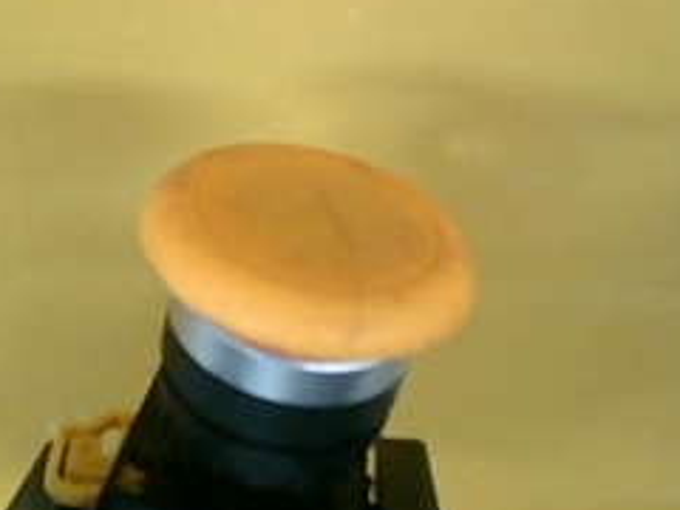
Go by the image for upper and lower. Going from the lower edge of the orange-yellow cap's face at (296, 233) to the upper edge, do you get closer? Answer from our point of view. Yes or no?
No

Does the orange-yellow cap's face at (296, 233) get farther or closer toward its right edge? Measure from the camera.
Farther

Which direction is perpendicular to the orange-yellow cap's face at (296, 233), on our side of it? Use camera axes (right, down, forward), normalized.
x=0.17, y=-0.76, z=-0.63

